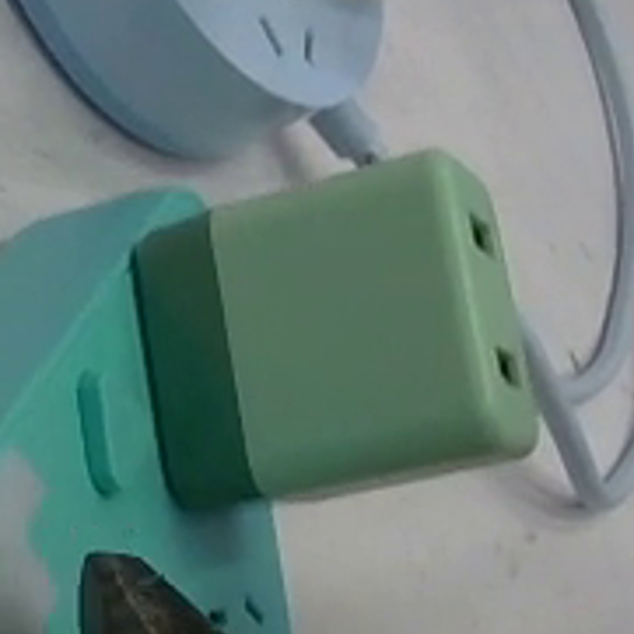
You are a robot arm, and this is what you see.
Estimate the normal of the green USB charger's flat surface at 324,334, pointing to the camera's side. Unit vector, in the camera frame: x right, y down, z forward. [-0.29, -0.14, -0.95]
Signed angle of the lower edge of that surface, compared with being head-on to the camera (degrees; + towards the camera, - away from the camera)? 8
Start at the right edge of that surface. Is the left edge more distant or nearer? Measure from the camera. More distant.
